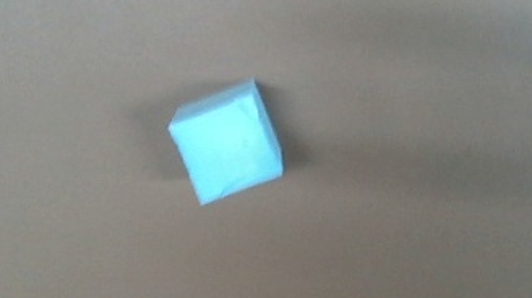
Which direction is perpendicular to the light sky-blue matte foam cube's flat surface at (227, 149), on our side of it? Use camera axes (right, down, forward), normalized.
(0.04, 0.21, -0.98)
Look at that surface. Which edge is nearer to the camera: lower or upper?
upper
